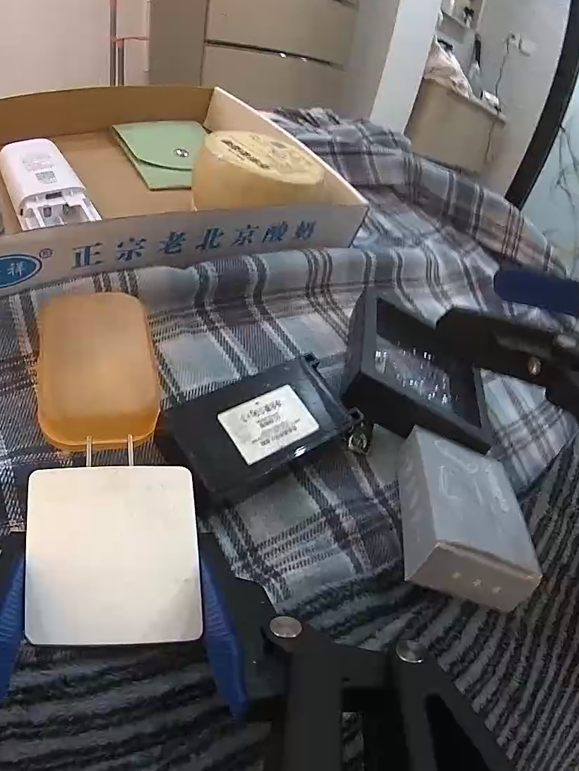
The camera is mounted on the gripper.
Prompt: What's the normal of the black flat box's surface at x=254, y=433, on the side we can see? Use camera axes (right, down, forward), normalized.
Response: (0.35, -0.57, -0.74)

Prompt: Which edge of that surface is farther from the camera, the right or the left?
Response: Right.

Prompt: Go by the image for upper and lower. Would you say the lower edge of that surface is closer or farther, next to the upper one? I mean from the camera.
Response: Closer.

